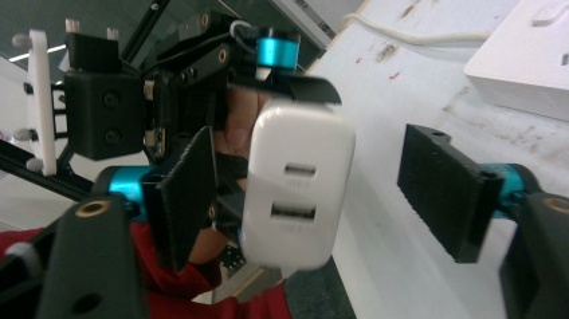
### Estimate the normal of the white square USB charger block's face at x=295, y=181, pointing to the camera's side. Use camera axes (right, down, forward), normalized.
[-0.01, 0.25, -0.97]

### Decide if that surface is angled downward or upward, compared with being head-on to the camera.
Down

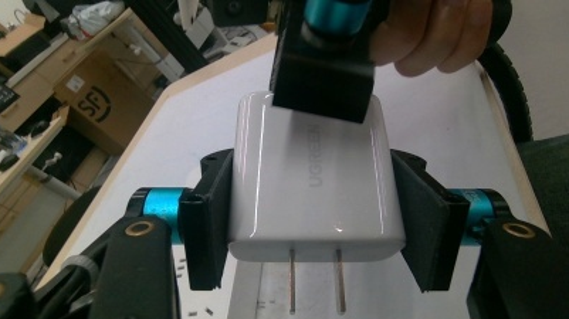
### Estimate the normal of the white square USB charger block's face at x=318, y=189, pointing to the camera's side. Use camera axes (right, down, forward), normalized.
[0.08, -0.51, -0.86]

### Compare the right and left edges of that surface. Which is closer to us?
Left

